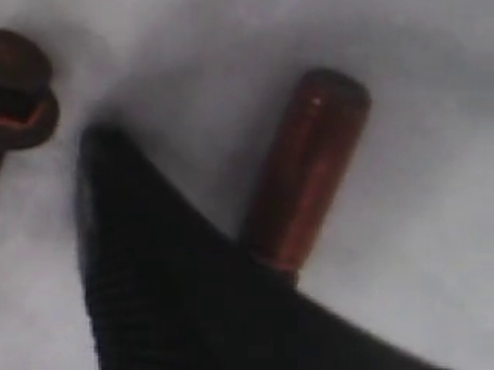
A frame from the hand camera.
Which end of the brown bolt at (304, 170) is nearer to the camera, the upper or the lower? The upper end.
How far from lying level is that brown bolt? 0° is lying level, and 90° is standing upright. 1°.
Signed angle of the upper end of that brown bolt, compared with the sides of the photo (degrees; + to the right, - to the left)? 21
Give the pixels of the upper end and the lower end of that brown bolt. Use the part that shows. (341, 73) and (267, 269)
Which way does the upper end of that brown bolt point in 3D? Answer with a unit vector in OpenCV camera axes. [0.31, -0.80, -0.51]
